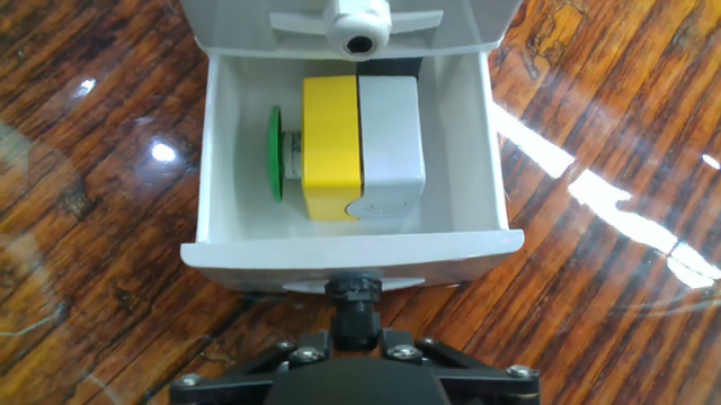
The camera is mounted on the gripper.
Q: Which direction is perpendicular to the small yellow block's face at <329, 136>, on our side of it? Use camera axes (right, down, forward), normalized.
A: (0.01, -0.30, -0.95)
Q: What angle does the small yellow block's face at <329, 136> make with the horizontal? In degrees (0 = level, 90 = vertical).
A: 2 degrees
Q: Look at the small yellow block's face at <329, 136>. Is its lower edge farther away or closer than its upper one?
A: closer
